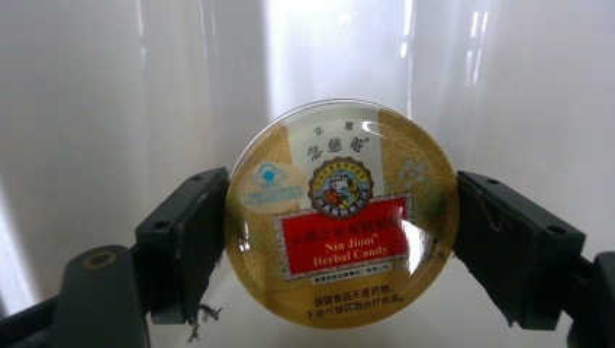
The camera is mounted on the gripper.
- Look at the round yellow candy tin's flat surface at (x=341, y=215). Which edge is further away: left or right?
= right
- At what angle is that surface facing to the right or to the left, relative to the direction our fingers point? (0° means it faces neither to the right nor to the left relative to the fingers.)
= right by 4°
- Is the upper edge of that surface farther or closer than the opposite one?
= closer
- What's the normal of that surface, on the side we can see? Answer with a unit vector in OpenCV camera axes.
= (0.08, 0.23, -0.97)
